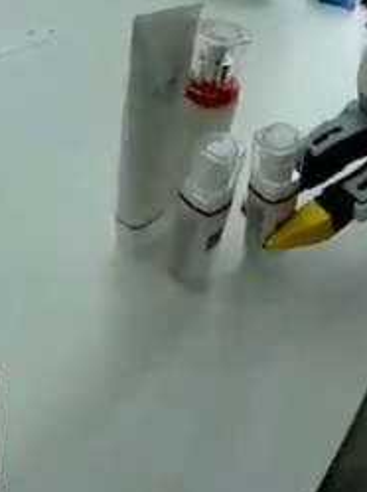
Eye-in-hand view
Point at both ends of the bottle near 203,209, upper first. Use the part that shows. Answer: 223,132 and 184,285
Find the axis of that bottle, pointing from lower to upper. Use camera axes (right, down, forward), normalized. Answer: x=0.16, y=-0.69, z=-0.71
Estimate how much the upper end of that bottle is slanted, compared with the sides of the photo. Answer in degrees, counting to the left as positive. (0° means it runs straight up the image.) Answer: -14
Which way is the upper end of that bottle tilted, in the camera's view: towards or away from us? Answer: towards us
